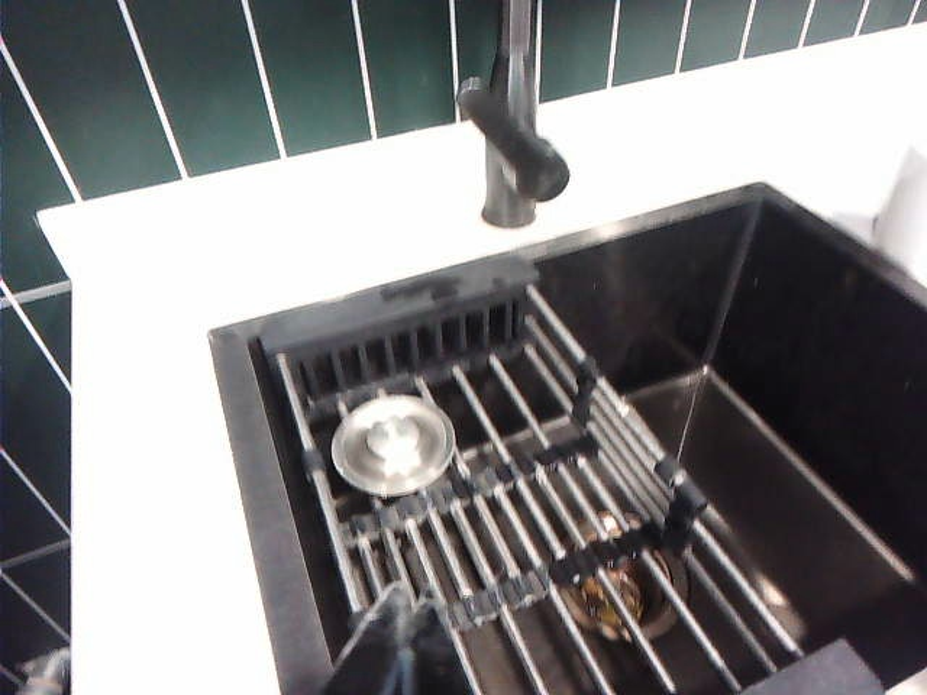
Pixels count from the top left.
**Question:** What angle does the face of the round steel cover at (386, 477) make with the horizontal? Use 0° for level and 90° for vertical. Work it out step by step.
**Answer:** Normal (right, down, forward): (-0.02, -0.71, -0.71)
Up: (-0.04, -0.73, -0.68)
Result: 3 degrees.

